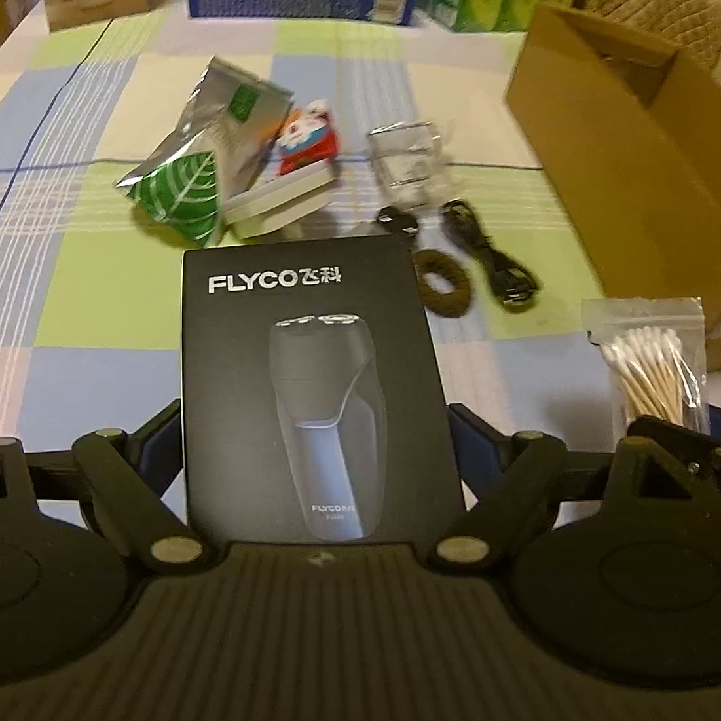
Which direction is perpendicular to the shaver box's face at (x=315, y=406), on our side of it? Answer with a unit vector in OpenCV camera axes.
(0.11, -0.36, -0.93)
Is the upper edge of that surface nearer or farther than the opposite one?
Farther
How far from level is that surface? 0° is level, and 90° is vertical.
6°
